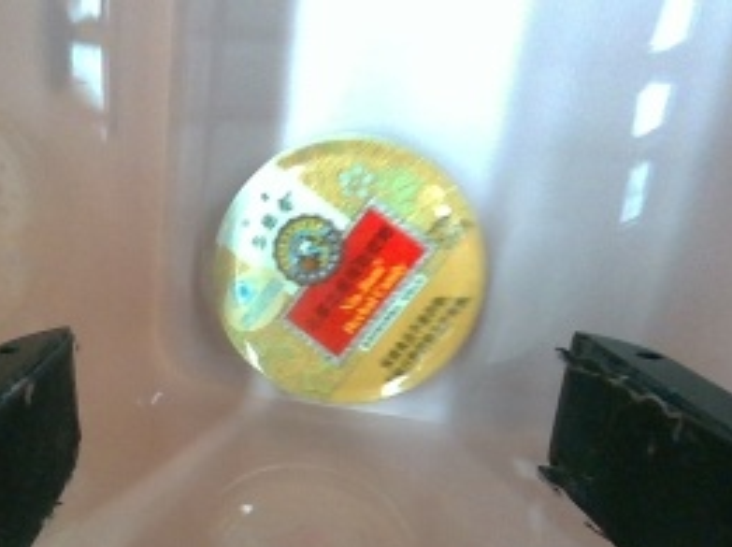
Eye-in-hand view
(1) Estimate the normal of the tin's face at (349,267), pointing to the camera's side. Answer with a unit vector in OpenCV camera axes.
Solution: (0.04, 0.18, -0.98)
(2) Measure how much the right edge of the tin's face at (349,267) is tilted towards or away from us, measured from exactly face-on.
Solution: Away by 1 degree
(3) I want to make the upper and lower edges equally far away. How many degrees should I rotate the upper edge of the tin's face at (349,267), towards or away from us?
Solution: Turn it away from us by 10 degrees
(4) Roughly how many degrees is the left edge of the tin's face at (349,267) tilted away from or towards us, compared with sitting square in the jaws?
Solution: Away by 8 degrees
